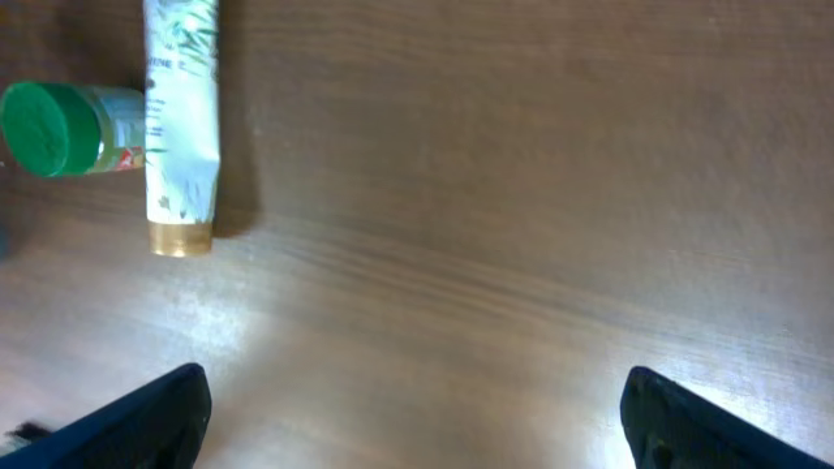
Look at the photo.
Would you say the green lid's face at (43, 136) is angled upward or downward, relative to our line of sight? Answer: Downward
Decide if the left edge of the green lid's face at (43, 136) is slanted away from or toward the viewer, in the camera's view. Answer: Away from the viewer
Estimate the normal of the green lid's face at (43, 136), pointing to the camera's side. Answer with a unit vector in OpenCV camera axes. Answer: (-0.25, 0.26, -0.93)
